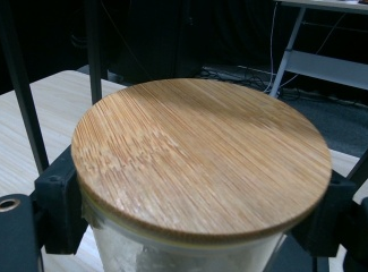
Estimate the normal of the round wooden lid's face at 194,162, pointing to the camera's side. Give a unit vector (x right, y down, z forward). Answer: (0.06, -0.79, -0.61)
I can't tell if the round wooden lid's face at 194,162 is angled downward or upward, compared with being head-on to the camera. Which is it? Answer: upward
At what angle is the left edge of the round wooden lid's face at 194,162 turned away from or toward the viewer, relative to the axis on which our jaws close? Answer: 0°
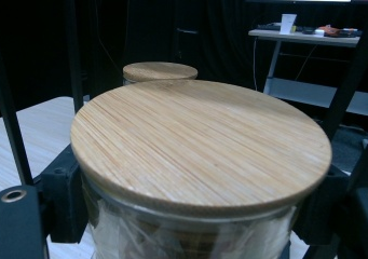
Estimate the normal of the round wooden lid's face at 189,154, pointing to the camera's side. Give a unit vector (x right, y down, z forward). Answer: (0.08, -0.85, -0.52)
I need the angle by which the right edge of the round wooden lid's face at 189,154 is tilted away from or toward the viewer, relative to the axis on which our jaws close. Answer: 1° away from the viewer
